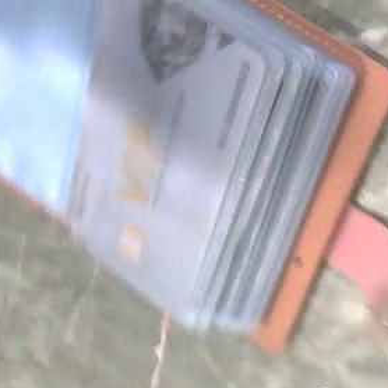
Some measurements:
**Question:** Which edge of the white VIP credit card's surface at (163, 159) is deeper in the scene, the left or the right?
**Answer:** Left

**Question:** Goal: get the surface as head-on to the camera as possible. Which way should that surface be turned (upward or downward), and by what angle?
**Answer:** Turn it 12° up

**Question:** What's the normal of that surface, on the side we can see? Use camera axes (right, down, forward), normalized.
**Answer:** [-0.67, 0.19, -0.72]

